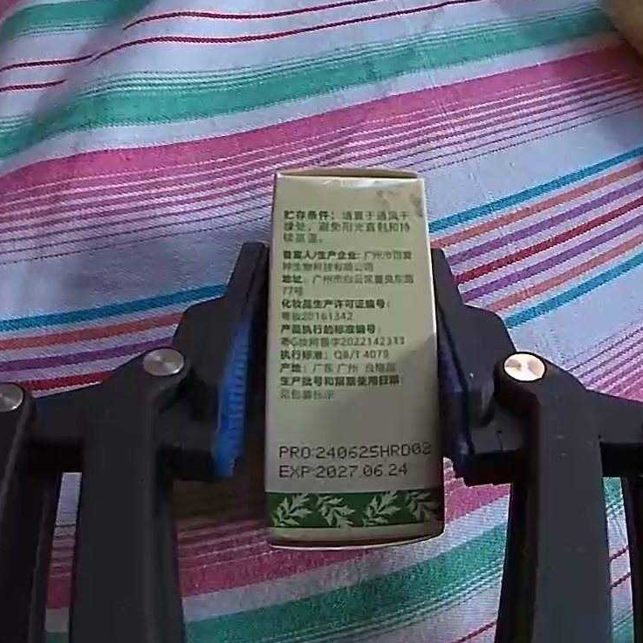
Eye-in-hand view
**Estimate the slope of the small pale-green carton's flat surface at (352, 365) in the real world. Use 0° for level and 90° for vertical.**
7 deg.

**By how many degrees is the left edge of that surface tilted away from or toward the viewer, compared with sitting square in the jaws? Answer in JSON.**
{"direction": "none", "degrees": 0}

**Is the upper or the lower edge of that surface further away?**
The upper edge.

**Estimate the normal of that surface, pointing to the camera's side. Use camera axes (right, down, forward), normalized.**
x=-0.01, y=-0.26, z=-0.97

